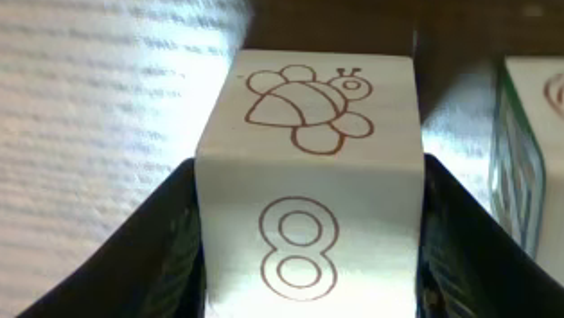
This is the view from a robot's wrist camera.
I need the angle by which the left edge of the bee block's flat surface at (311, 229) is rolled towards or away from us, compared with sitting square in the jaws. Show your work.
Normal (right, down, forward): (-0.08, 0.55, -0.83)
Line between the fingertips: (1.00, 0.01, -0.03)
Result: 3 degrees away.
